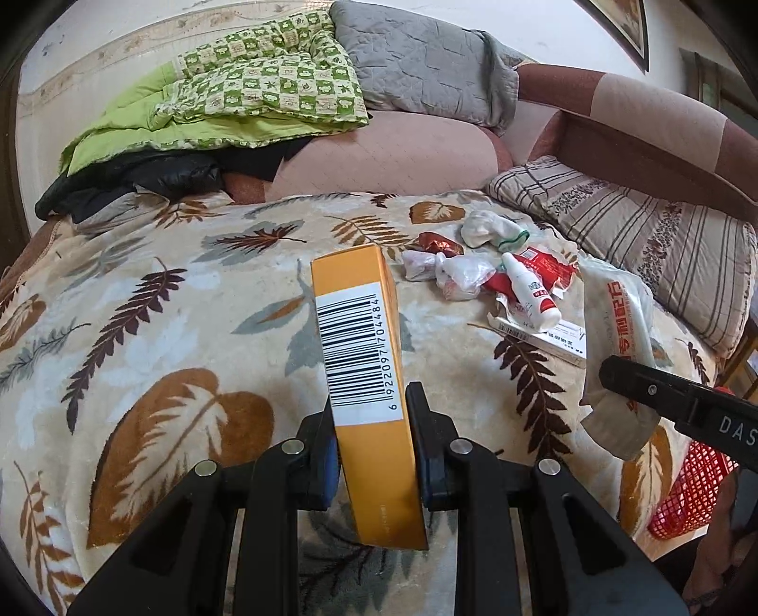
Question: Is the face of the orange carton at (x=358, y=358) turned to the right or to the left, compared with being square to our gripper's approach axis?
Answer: left

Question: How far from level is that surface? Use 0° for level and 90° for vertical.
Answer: 46 degrees

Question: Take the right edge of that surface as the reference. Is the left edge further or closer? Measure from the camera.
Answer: further

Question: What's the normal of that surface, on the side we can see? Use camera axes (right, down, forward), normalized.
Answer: (-0.22, -0.19, -0.96)

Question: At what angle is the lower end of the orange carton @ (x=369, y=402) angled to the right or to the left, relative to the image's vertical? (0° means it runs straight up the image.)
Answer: right by 8 degrees

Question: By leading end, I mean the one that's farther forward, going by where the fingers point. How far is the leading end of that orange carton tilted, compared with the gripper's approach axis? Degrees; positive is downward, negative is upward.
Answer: -64

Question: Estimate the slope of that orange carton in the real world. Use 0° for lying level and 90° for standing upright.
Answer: 39 degrees

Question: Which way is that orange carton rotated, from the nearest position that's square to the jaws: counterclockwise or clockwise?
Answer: CCW

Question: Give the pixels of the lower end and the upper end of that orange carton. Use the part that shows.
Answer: (x=393, y=554) and (x=348, y=247)

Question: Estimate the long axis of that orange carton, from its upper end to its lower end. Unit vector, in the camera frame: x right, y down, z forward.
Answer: (0.14, 0.97, -0.20)

